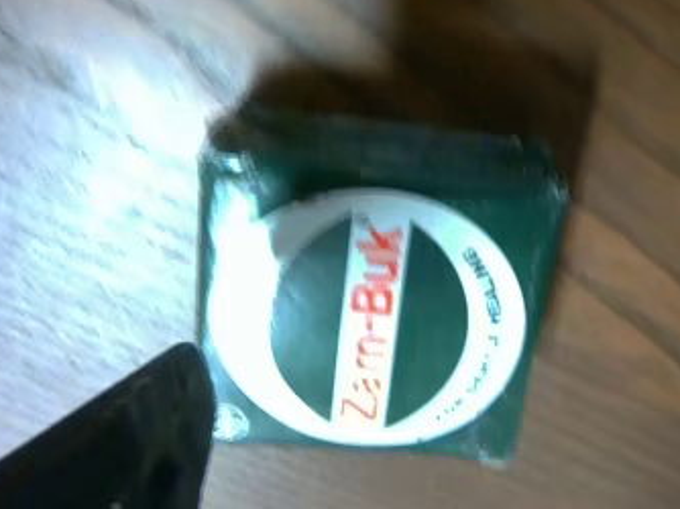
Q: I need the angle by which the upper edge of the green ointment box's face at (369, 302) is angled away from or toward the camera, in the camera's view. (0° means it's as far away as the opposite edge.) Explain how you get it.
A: Normal (right, down, forward): [-0.07, 0.44, -0.90]
Result: toward the camera by 30 degrees
